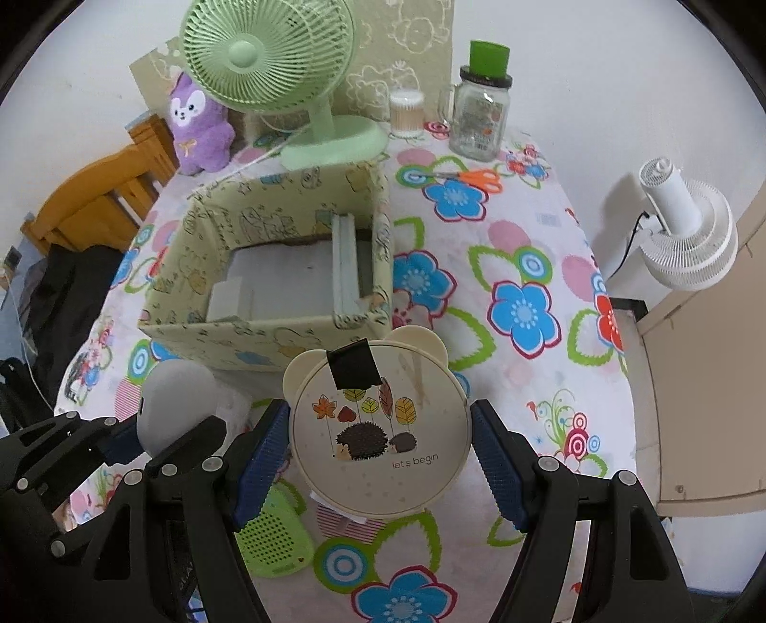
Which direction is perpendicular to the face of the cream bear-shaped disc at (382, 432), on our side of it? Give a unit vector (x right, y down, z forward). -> (-0.01, -0.29, -0.96)
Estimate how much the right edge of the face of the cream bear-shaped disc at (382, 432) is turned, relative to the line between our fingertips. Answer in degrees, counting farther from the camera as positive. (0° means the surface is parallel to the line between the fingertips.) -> -1
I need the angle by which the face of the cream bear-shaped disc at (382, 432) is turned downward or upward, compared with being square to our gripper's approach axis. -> 29° up.
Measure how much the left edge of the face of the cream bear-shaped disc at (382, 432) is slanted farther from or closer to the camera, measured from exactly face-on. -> 0°.
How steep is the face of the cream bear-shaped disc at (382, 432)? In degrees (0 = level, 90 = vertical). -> 11°.
